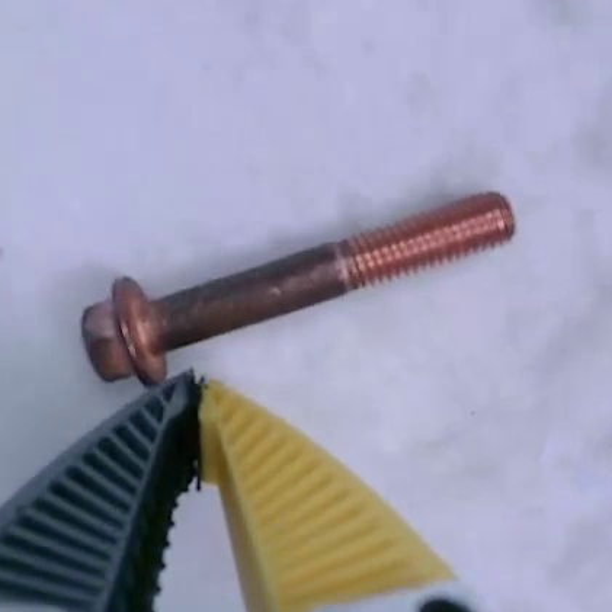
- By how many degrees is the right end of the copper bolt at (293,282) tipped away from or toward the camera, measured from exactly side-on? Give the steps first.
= Ends: right (512,210); left (85,350)
Axis, left to right (right, down, forward): [0.95, -0.31, -0.03]
Result: 3 degrees toward the camera
